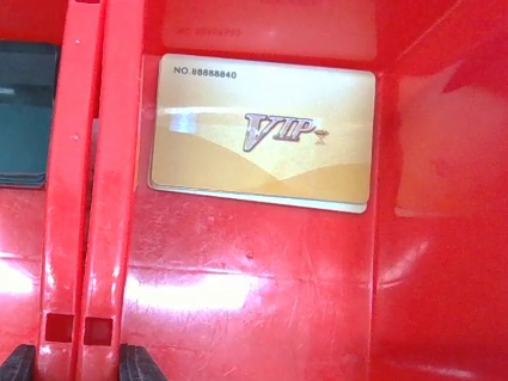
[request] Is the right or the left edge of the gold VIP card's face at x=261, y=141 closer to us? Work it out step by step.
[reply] Normal (right, down, forward): x=0.28, y=-0.25, z=-0.93
Result: left
